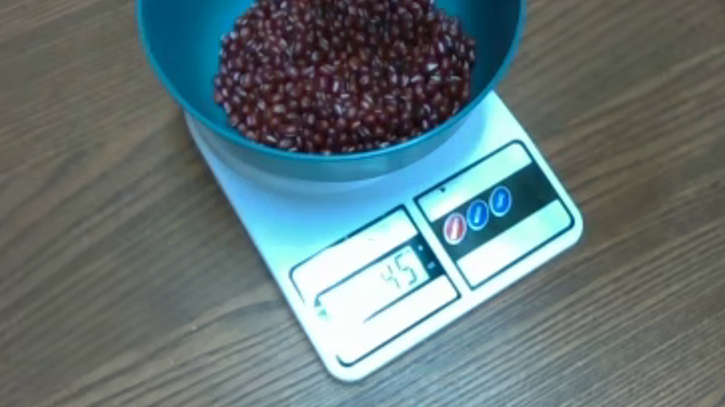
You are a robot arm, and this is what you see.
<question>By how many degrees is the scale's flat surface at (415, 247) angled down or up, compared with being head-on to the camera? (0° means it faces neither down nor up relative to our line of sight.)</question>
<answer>13° up</answer>
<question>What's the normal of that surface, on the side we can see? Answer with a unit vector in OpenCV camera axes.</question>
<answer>(0.03, -0.29, -0.96)</answer>
